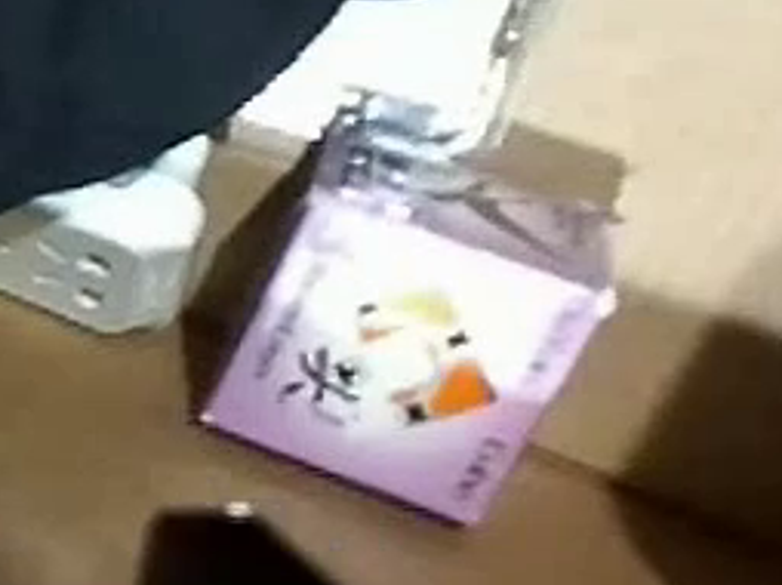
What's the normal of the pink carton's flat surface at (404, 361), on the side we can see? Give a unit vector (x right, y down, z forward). (0.01, 0.34, -0.94)
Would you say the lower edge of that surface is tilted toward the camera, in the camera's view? no
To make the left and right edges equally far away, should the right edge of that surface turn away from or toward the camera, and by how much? turn it 1° toward the camera
